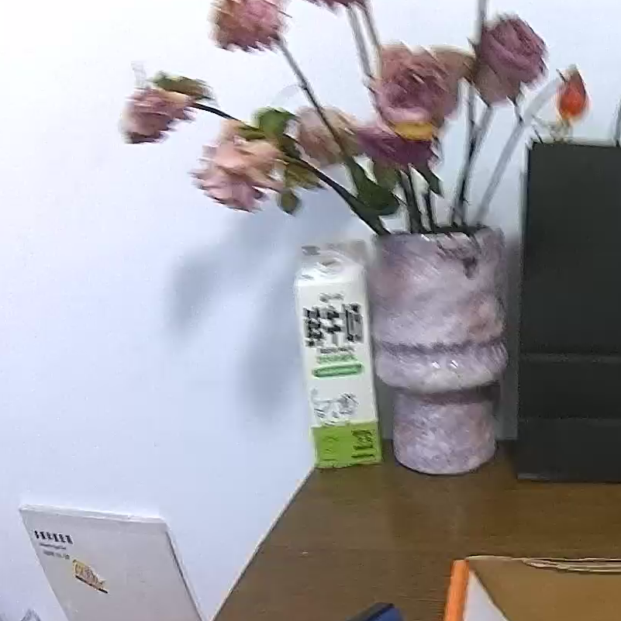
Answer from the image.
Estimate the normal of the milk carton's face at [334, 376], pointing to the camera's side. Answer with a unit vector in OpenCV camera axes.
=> (-0.18, 0.17, -0.97)
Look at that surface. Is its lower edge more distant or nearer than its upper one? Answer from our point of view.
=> More distant
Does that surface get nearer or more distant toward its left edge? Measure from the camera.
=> More distant
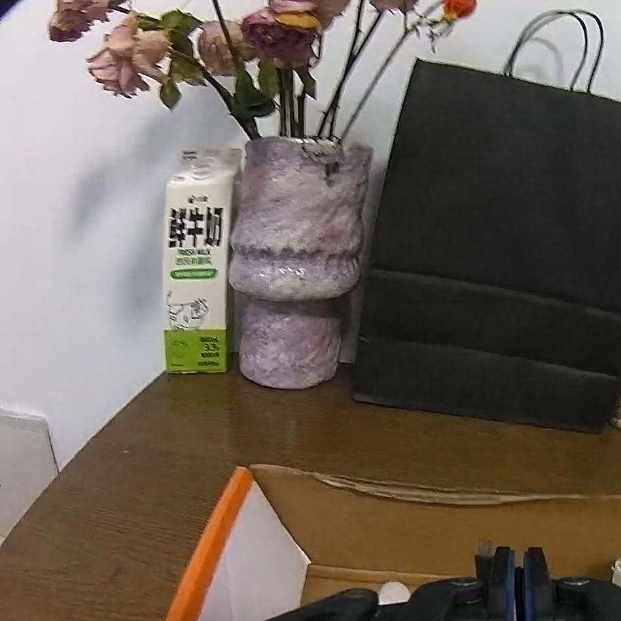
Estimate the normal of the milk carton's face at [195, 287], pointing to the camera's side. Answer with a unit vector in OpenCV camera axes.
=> (0.00, 0.25, -0.97)
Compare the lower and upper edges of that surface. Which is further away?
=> The lower edge
